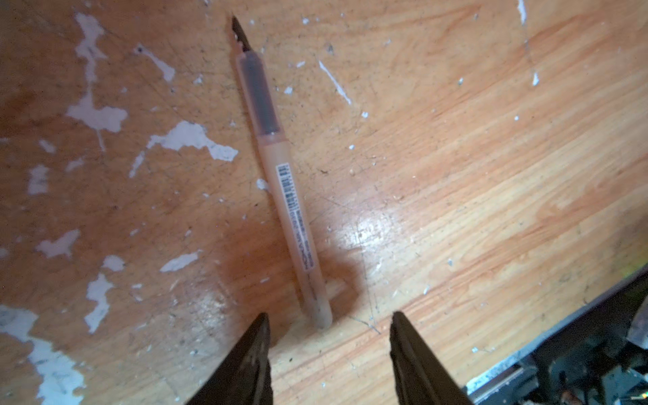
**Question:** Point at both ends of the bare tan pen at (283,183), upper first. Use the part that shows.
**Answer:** (237,16) and (323,328)

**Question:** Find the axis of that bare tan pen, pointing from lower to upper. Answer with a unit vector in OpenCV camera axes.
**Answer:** (-0.24, -0.94, -0.26)

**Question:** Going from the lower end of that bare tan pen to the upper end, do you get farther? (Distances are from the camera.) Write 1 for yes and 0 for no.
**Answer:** 0

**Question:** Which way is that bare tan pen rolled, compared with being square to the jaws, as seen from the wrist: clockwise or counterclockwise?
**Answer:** counterclockwise

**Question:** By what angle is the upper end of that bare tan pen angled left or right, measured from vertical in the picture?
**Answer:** left by 15 degrees

